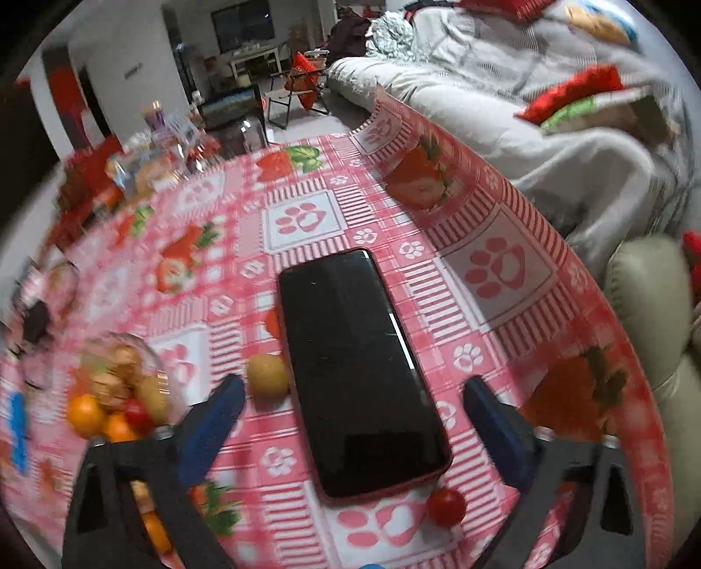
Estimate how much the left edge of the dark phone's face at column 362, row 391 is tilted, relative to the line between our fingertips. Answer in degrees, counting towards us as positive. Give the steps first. Normal (right, down, forward): x=-0.09, y=-0.57, z=-0.81
Line between the fingertips: x=1.00, y=0.00, z=-0.01
Result: -5
